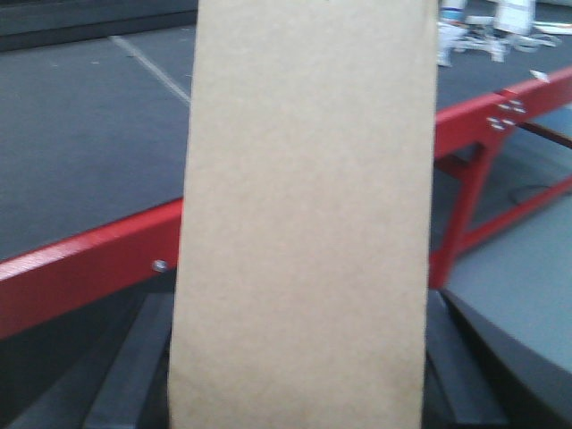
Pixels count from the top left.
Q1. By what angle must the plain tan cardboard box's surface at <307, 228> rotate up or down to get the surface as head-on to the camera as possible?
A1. 0°

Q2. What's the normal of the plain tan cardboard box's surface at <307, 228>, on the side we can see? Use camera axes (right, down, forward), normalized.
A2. [-0.03, -0.02, -1.00]

